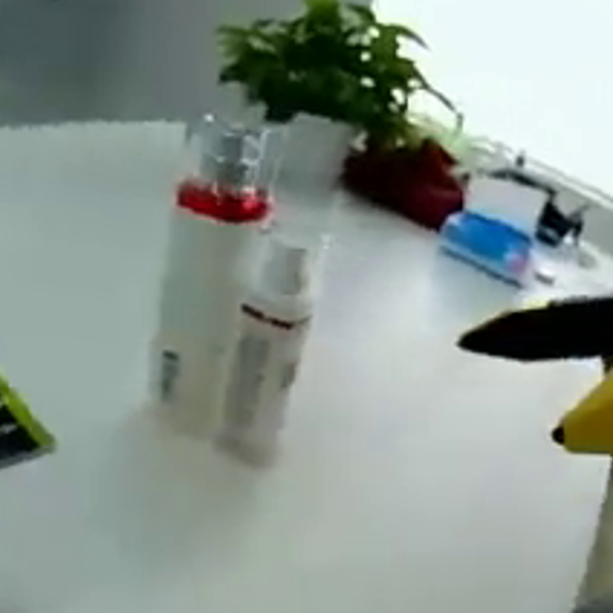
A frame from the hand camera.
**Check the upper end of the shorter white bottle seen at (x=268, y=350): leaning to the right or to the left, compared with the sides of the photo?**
To the right.

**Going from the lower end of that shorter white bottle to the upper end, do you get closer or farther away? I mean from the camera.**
Closer.

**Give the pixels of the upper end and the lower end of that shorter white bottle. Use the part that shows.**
(x=292, y=241) and (x=243, y=458)

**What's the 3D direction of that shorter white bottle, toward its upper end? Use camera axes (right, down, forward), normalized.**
(0.23, -0.91, -0.35)

